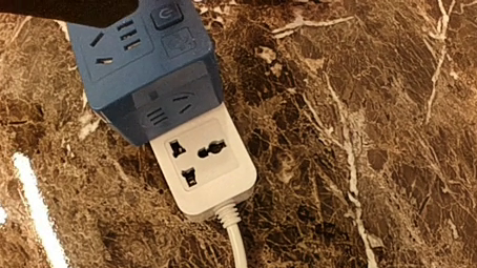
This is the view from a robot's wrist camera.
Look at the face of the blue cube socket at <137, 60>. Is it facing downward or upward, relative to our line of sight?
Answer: Up.
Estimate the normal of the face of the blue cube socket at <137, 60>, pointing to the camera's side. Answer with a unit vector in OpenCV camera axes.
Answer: [-0.04, -0.30, -0.95]
